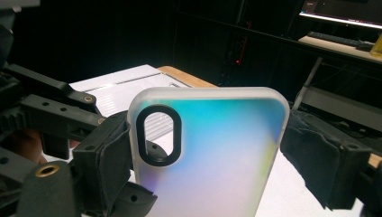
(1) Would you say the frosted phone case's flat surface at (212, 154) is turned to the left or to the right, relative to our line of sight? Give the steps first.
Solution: Normal (right, down, forward): [0.07, 0.38, -0.92]
Result: right
